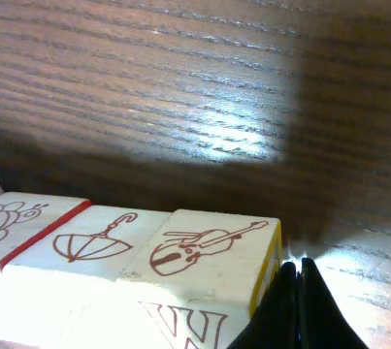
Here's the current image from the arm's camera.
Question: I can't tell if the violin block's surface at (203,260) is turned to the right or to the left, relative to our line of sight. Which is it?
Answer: Left.

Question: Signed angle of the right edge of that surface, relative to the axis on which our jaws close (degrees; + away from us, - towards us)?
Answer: -1

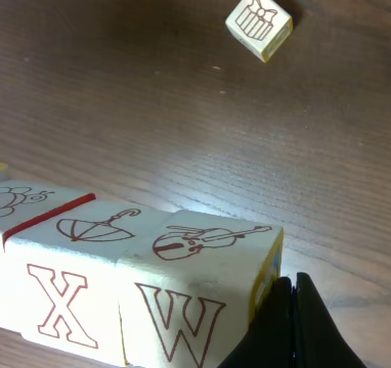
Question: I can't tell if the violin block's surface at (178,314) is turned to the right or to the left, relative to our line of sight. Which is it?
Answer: Left.

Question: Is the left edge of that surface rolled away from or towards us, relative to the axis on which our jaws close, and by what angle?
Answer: 11° away.

